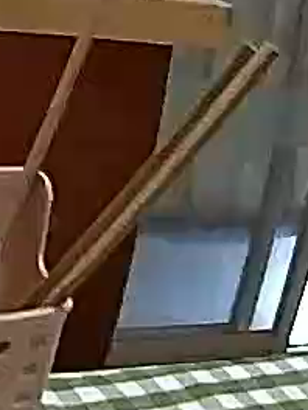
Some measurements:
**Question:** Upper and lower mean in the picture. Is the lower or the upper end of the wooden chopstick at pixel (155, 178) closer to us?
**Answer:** The upper end

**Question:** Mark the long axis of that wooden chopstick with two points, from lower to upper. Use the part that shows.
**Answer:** (34, 309) and (268, 41)

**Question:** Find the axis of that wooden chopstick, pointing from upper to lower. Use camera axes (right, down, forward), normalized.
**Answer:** (-0.59, 0.61, 0.53)

